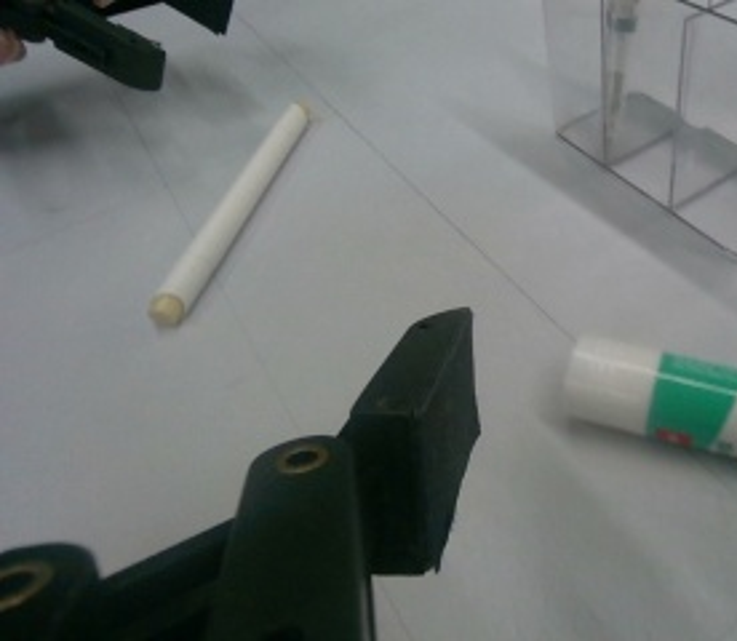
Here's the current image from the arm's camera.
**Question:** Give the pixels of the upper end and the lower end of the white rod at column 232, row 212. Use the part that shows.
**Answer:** column 302, row 107 and column 158, row 324

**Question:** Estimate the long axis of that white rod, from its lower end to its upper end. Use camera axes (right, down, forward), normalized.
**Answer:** (0.27, -0.77, 0.57)

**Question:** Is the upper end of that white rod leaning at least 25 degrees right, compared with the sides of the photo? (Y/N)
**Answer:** Y

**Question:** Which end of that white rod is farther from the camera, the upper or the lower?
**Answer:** the upper end

